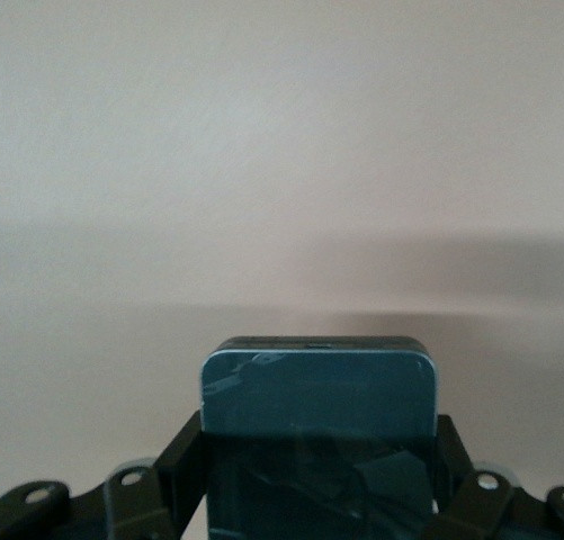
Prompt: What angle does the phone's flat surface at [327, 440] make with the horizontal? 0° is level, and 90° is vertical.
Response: 7°.

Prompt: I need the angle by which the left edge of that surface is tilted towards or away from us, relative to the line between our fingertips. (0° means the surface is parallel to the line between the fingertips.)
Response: 1° away from us.

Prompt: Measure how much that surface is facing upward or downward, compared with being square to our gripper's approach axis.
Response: 1° upward.

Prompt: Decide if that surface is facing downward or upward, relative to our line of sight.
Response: Downward.

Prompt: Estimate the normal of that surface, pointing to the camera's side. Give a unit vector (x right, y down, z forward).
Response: (-0.17, 0.09, -0.98)

